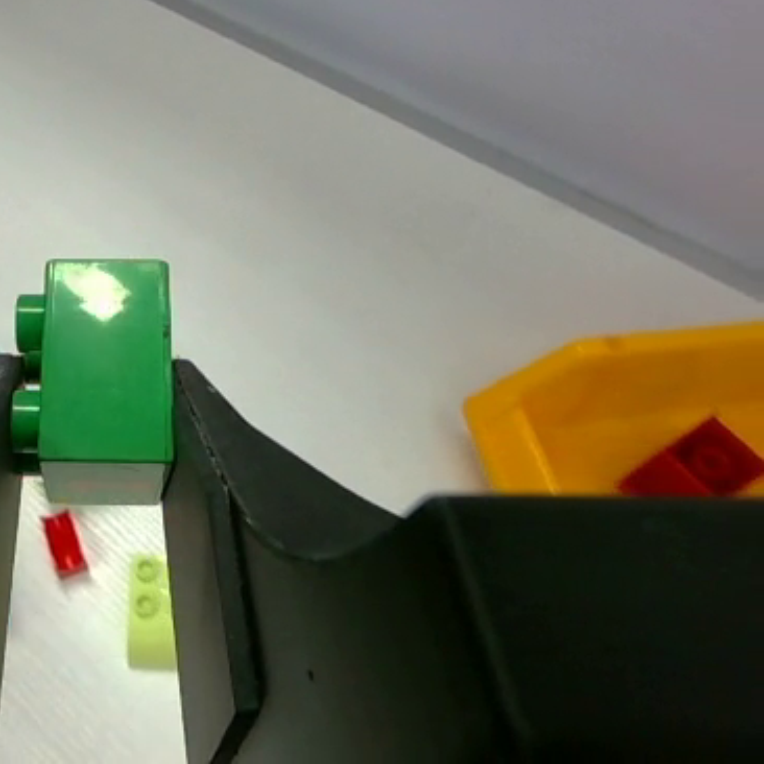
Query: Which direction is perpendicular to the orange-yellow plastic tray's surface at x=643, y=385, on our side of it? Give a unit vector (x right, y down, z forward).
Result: [0.25, 0.86, -0.44]
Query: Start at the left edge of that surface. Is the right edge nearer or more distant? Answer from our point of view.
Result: more distant
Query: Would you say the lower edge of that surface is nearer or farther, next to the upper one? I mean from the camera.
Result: farther
